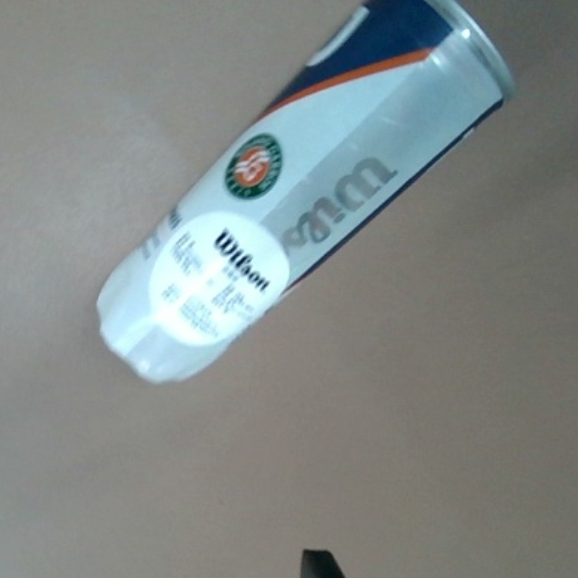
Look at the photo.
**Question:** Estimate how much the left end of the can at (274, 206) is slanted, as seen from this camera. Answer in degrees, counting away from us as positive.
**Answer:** 11

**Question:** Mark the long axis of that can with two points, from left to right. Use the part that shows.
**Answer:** (119, 358) and (469, 15)

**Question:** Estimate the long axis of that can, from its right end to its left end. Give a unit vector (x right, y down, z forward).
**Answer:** (-0.73, 0.65, 0.23)

